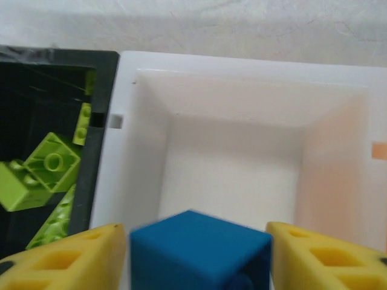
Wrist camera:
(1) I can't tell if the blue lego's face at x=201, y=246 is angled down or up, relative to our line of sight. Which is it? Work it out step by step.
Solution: Normal (right, down, forward): (0.00, -0.98, -0.22)
Result: up
